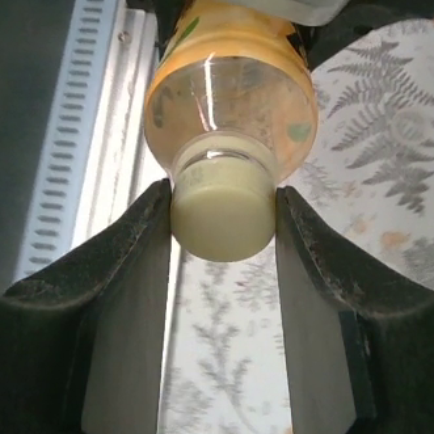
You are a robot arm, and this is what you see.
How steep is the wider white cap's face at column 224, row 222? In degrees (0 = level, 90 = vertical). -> 51°
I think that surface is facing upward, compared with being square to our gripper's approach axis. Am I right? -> yes
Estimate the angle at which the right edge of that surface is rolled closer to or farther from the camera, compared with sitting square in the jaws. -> 2° farther
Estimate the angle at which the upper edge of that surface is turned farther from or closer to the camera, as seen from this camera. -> 43° closer
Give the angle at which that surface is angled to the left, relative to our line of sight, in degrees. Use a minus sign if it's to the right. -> -1
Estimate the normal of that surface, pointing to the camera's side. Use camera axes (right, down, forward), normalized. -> (0.01, 0.67, -0.74)
